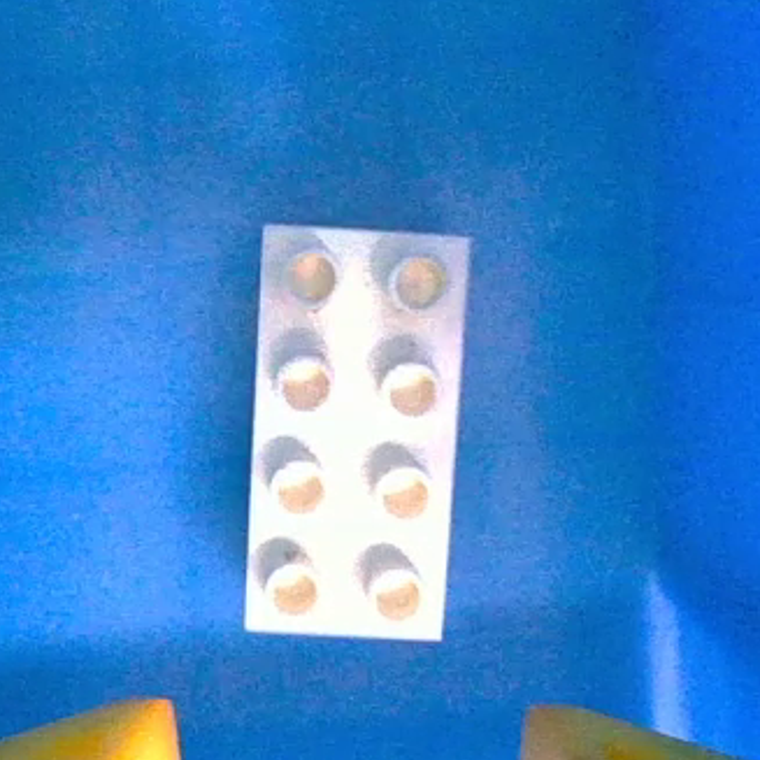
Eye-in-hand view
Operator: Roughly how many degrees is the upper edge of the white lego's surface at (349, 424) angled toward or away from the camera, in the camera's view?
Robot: Toward by 8°.
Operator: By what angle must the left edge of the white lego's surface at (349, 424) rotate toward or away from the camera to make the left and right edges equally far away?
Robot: Turn it away from the camera by 2°.
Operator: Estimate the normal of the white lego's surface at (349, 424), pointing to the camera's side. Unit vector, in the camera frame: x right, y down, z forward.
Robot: (0.07, 0.09, -0.99)
